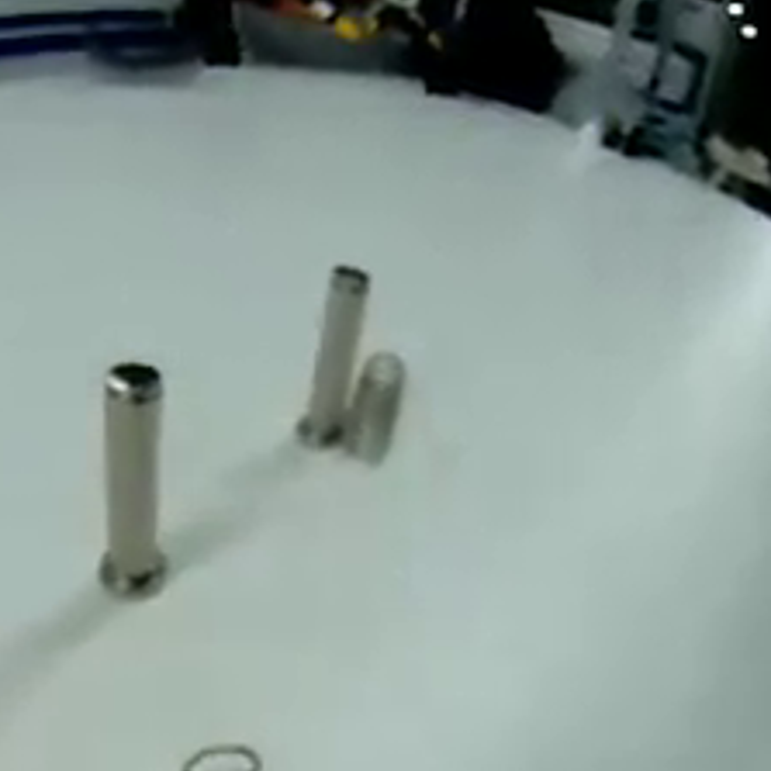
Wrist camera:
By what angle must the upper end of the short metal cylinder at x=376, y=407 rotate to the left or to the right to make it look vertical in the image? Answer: Turn it to the left by 13 degrees
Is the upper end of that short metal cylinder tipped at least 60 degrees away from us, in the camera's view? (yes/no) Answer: No
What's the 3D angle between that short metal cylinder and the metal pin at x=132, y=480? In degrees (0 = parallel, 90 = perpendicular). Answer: 72 degrees
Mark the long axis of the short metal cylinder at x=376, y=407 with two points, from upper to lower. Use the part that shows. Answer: x=389, y=353 and x=363, y=461
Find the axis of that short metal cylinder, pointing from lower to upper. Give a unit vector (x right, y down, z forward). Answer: (0.17, -0.71, 0.69)
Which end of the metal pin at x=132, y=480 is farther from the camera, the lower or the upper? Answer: The lower end
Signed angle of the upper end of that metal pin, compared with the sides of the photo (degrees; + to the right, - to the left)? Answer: 0
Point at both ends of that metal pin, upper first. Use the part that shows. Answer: x=132, y=364 and x=133, y=596
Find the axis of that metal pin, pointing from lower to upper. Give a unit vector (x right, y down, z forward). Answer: (0.21, -0.85, -0.48)
